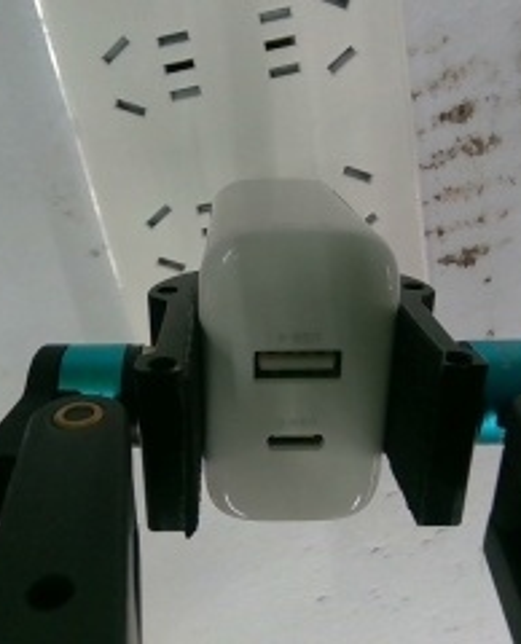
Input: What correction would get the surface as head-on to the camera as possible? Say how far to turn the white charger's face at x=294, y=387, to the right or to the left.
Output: turn it left by 7°
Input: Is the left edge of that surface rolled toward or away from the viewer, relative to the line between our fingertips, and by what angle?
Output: 0°
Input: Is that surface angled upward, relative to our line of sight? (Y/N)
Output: N
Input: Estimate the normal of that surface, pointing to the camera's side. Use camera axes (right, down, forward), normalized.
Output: x=0.06, y=0.31, z=-0.95
